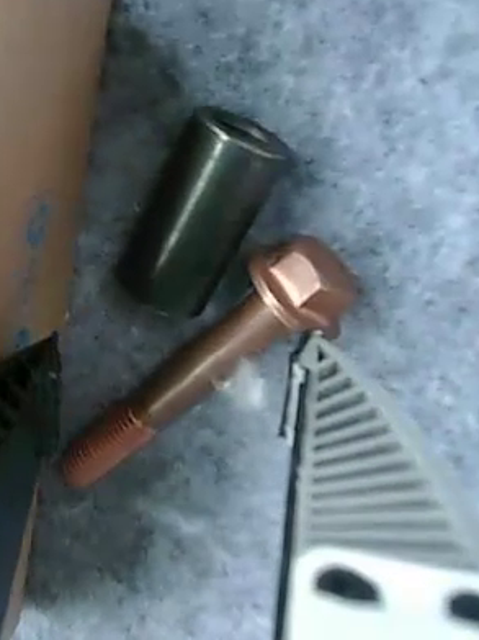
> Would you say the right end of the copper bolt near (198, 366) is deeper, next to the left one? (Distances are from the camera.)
no
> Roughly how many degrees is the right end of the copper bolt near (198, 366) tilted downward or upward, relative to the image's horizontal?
39 degrees upward
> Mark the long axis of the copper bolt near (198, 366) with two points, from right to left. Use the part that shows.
(336, 255) and (62, 477)
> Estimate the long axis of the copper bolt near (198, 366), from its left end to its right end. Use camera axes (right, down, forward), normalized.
[0.66, -0.56, -0.51]
